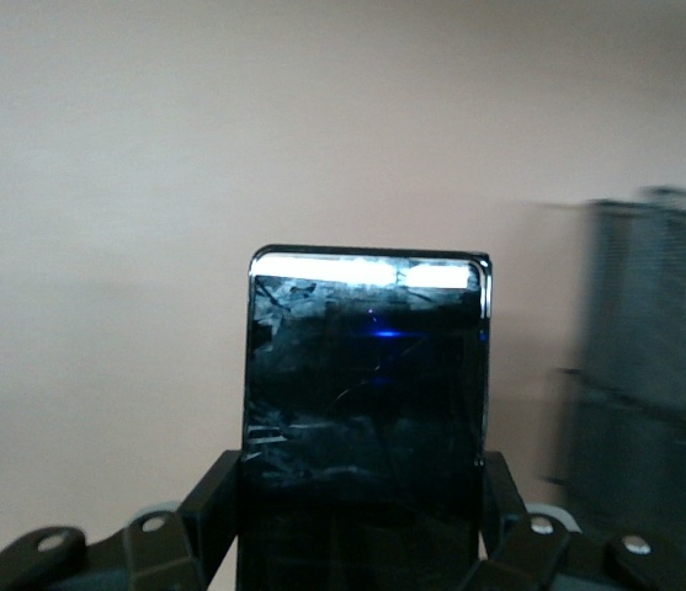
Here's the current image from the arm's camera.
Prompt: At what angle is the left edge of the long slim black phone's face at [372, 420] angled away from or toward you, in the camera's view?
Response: away by 3 deg

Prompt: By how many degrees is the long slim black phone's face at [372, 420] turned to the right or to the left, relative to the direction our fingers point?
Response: left by 1 deg

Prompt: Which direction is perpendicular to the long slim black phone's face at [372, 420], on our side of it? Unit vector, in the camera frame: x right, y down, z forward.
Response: x=-0.12, y=-0.06, z=-0.99

